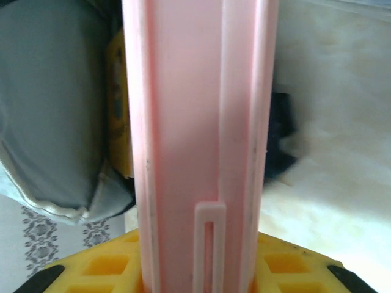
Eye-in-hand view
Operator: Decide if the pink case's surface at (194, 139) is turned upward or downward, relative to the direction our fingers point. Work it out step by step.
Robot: Normal (right, down, forward): [-0.01, 0.18, -0.98]
Fingers: [0.00, -0.42, 0.91]
Result: upward
